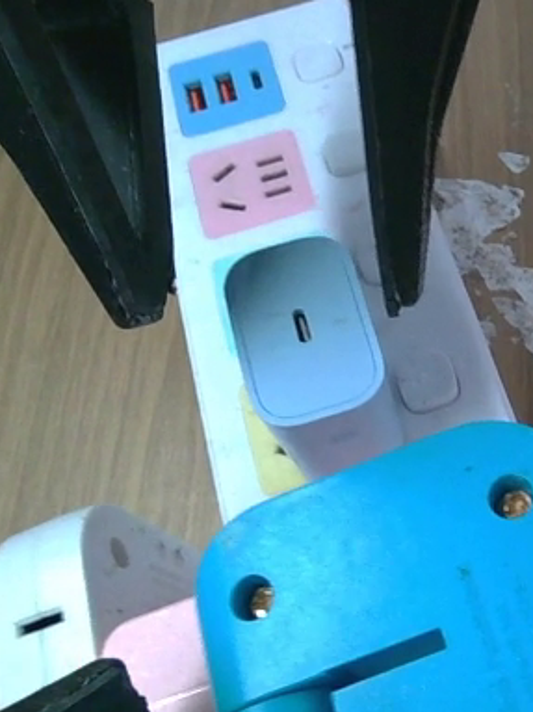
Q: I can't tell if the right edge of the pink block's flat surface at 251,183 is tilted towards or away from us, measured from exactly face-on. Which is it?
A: Towards.
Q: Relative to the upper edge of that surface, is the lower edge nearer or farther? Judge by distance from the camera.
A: Nearer.
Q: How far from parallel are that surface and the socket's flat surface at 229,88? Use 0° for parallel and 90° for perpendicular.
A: 0 degrees.
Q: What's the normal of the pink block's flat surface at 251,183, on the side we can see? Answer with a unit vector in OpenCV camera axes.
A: (-0.31, -0.47, -0.82)
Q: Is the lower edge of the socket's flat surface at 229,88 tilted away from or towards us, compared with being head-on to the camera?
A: Towards.
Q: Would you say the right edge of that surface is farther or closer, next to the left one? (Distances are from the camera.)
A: Closer.
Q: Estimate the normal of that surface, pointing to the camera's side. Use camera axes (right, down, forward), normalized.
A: (-0.31, -0.47, -0.83)
